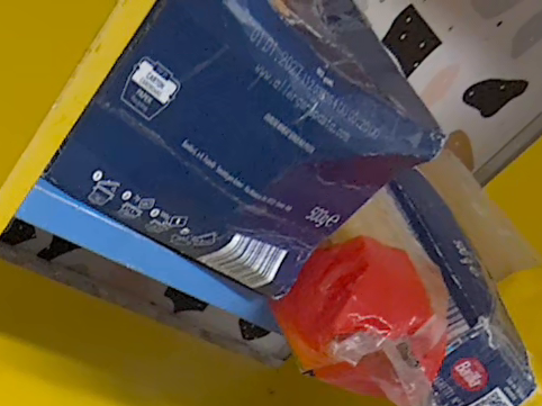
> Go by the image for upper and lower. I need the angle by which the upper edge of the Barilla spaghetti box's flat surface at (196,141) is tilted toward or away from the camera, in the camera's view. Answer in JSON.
{"direction": "toward", "degrees": 28}
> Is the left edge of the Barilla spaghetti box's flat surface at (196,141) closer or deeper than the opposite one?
closer
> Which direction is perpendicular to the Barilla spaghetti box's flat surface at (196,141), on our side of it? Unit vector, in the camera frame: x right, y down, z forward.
[0.27, 0.51, -0.81]
